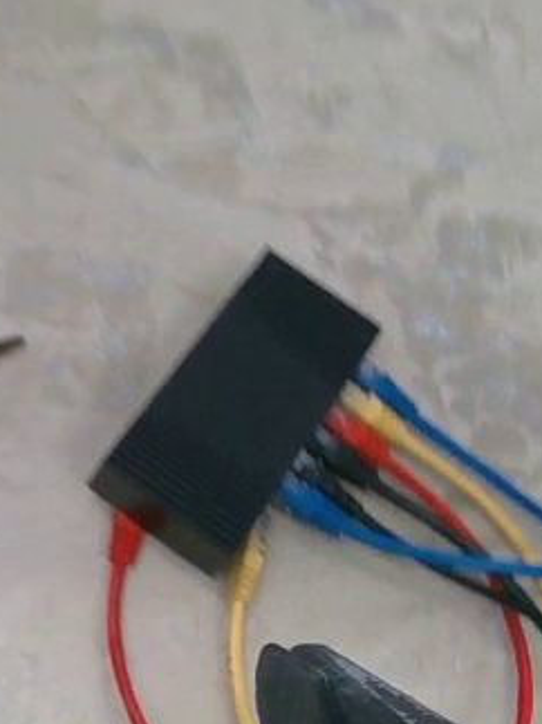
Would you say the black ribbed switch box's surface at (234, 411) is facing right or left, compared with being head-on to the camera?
right

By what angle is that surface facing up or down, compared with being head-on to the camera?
25 degrees up

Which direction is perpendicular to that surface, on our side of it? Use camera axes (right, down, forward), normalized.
(0.36, -0.44, -0.82)

